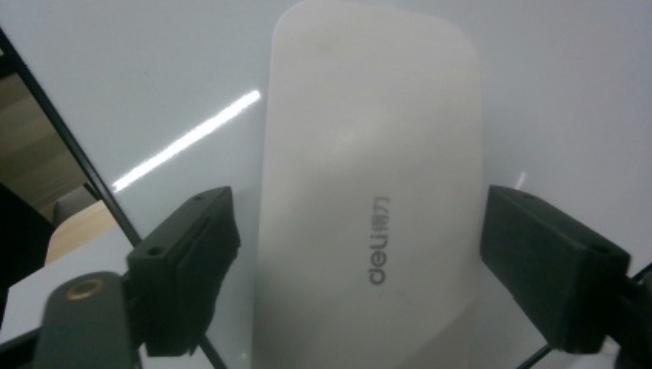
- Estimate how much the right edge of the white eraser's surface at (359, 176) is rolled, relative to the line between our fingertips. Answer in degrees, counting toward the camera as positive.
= -5
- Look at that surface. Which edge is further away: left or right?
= The right edge.
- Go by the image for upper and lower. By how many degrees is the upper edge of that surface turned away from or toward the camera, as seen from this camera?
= 6 degrees away from the camera.
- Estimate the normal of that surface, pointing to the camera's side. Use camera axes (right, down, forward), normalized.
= [0.09, -0.08, -0.99]
